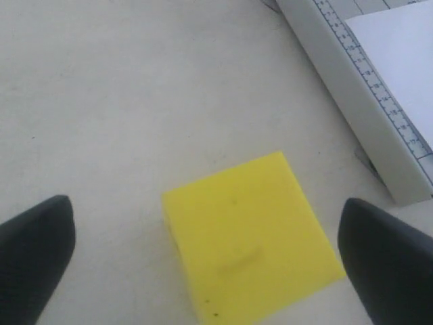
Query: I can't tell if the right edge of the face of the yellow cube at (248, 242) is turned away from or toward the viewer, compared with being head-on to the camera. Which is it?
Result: away
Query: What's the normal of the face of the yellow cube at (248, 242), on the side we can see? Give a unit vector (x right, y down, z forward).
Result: x=0.13, y=-0.36, z=-0.92
